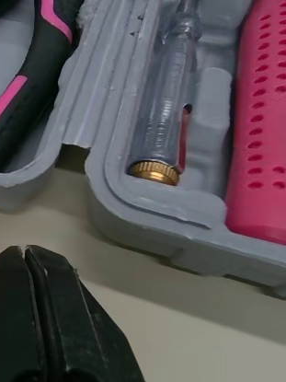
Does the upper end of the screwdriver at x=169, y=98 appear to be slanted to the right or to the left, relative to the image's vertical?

Right.

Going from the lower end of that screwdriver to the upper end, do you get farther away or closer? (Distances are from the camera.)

Farther away.

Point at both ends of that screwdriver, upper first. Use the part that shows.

x=189, y=0 and x=152, y=182

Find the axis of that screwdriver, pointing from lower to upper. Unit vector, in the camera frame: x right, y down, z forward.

(0.15, -0.80, 0.58)

